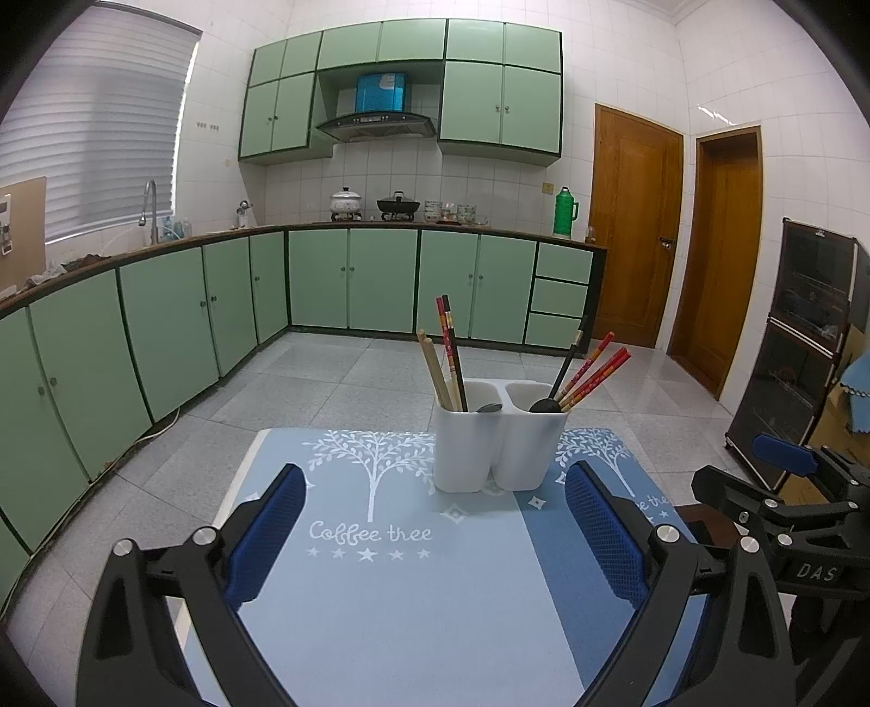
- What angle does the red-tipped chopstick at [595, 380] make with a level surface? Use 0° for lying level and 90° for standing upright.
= 61 degrees.
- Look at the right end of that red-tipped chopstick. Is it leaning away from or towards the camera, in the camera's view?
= Towards.
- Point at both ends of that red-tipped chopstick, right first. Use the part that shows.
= [626, 349] and [561, 410]
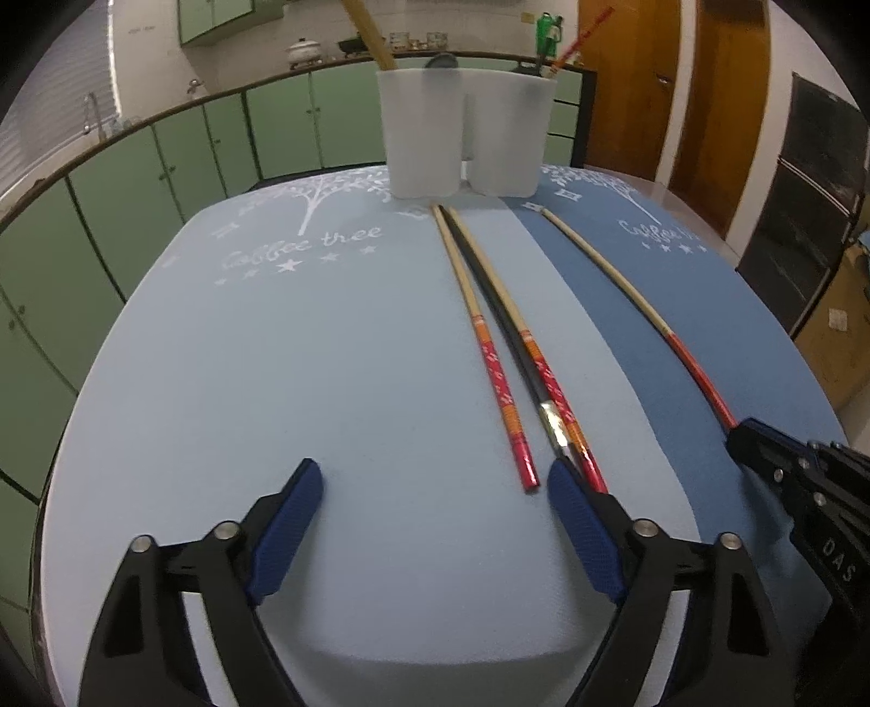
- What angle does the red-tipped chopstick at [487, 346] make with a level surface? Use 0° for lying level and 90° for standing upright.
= 0 degrees.
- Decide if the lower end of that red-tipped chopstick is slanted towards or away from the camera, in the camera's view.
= Towards.
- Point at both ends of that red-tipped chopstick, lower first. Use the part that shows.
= [532, 489] and [434, 205]
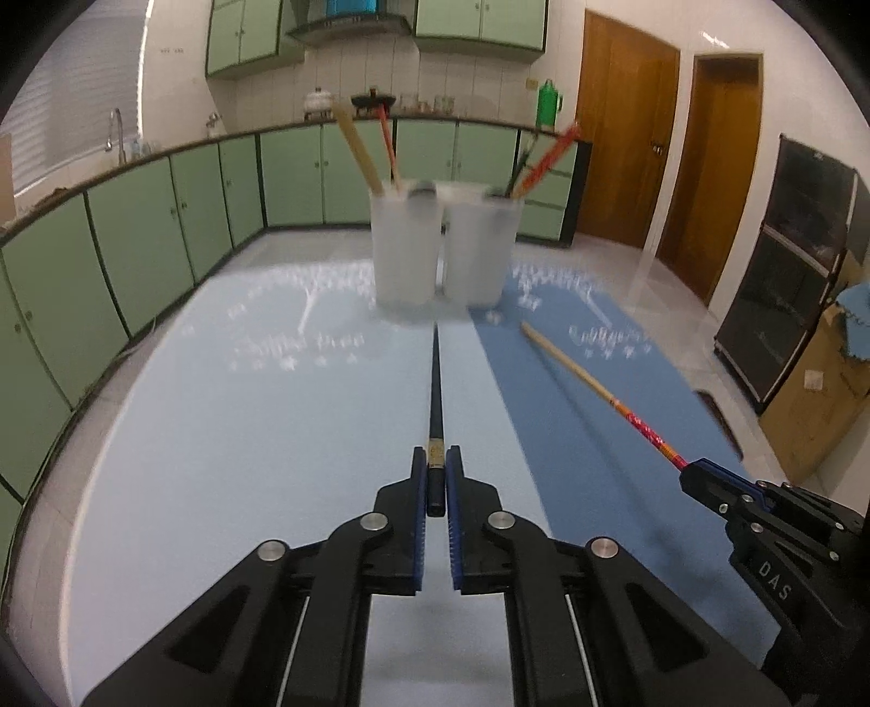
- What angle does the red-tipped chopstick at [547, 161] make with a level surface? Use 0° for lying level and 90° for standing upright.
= 61 degrees.
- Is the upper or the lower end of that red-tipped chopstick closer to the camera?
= Upper.
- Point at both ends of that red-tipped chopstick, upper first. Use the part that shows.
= [579, 125] and [515, 199]
